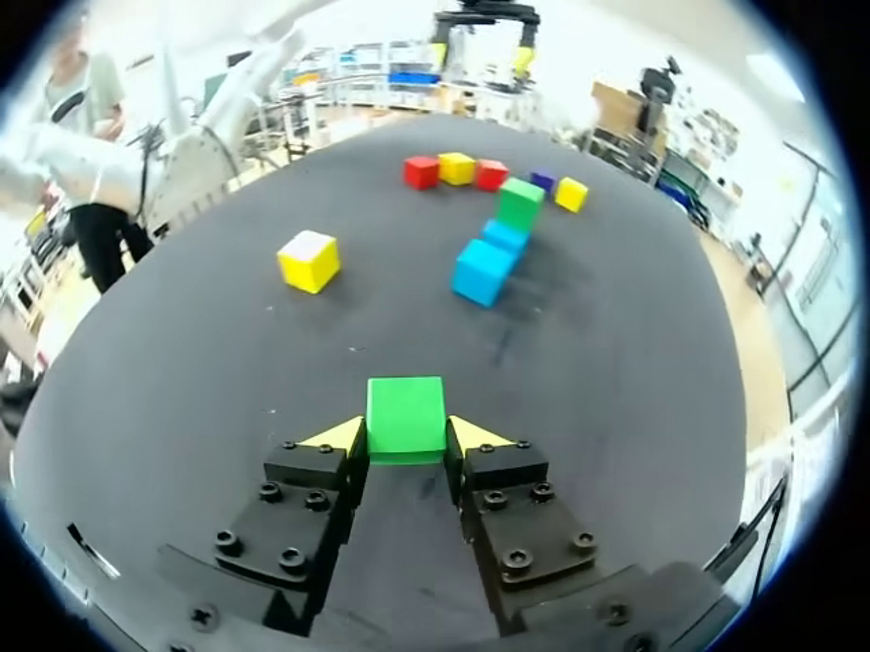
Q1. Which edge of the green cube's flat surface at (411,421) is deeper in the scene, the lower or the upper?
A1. the upper edge

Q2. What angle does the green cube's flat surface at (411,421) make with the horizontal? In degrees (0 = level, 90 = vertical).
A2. 1°

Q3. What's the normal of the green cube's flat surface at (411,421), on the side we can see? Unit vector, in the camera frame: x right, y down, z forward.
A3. (0.11, -0.60, -0.79)

